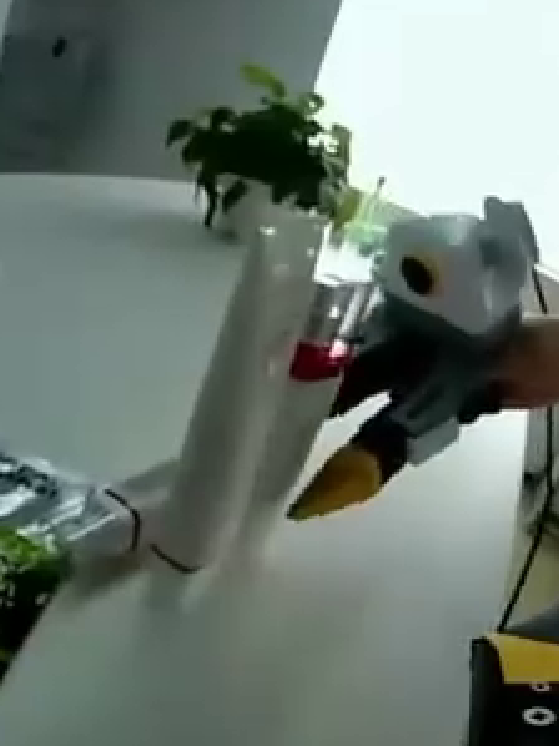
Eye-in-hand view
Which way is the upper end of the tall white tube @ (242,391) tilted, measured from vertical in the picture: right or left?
Right.

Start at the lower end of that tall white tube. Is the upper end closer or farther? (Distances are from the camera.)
Closer.

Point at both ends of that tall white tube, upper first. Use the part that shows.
(297,211) and (185,571)

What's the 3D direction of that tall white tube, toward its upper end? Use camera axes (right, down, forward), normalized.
(0.29, -0.86, -0.41)

